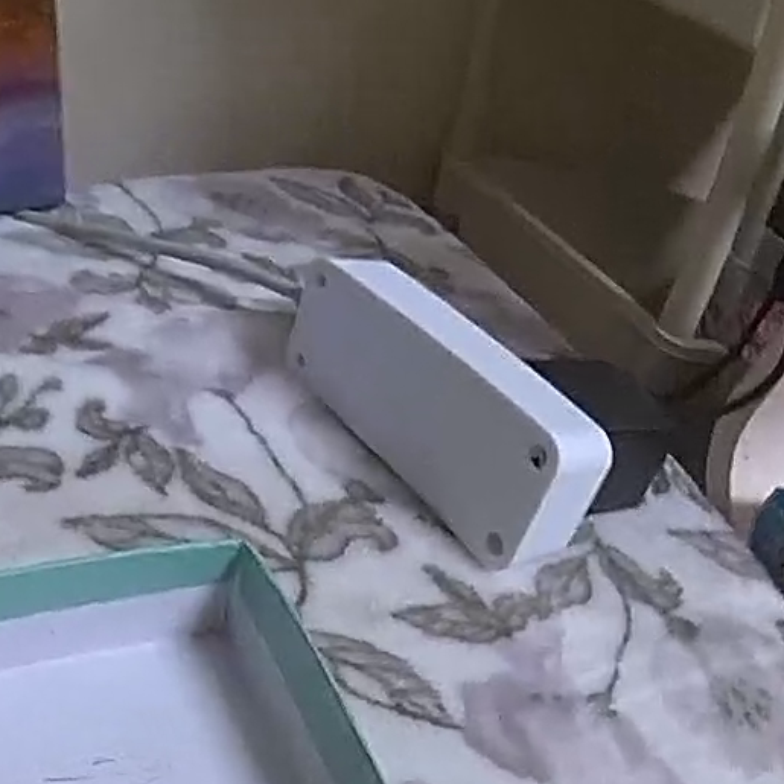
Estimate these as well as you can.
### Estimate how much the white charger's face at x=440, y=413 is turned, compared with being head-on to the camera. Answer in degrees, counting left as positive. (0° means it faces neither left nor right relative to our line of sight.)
42

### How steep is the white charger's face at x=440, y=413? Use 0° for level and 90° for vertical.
83°

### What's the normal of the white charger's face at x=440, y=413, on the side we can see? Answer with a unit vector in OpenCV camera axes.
(-0.70, 0.07, -0.71)

